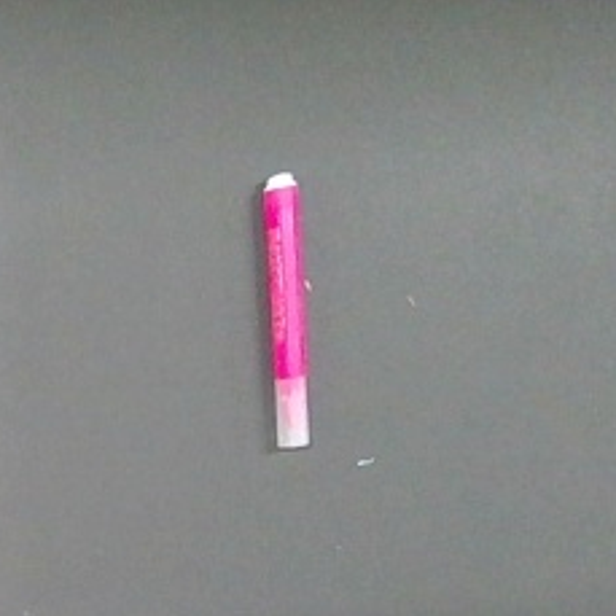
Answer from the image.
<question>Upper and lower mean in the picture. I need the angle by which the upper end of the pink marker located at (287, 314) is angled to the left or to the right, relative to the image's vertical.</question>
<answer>Left by 3°.</answer>
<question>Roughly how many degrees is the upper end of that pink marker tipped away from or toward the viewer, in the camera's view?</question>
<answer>0°.</answer>
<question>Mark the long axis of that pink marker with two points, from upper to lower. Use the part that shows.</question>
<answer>(280, 173) and (294, 448)</answer>
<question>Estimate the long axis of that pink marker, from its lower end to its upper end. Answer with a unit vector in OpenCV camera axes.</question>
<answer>(-0.10, -0.99, 0.00)</answer>
